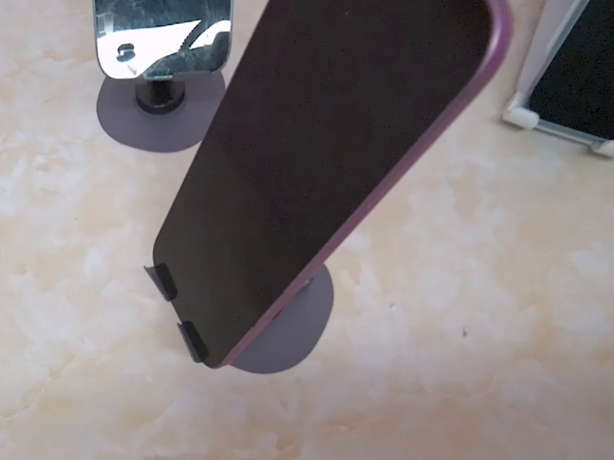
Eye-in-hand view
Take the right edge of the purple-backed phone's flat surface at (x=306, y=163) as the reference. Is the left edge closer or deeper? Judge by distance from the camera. Deeper.
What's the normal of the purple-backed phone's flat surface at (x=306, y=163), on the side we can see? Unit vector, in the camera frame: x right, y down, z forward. [-0.63, 0.04, -0.77]
